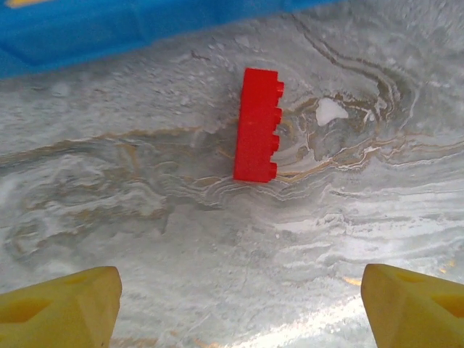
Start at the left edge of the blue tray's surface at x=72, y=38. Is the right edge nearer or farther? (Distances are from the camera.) farther
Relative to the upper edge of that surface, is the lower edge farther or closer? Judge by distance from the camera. farther
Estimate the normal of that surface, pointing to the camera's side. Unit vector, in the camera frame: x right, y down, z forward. [0.27, 0.96, -0.08]
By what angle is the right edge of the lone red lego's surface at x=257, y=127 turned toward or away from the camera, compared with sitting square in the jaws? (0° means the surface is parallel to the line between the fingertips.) away by 1 degree
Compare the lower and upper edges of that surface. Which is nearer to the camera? lower
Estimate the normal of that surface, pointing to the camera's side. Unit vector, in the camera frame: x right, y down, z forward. [-0.01, -0.10, -0.99]
